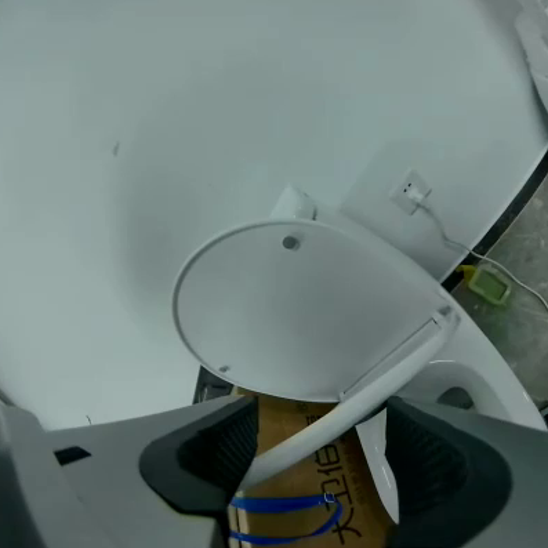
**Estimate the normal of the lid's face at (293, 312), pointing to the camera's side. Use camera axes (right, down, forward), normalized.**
(-0.04, 0.54, -0.84)

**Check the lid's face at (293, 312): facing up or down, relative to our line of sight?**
down

